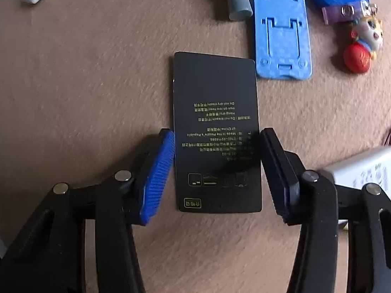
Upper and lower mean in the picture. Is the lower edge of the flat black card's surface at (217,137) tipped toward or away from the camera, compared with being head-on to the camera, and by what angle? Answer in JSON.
{"direction": "away", "degrees": 2}

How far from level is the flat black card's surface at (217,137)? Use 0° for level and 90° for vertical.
1 degree.

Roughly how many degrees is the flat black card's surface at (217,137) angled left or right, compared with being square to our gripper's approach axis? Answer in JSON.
{"direction": "left", "degrees": 3}

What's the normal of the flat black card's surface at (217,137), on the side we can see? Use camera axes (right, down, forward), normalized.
(-0.14, 0.08, -0.99)

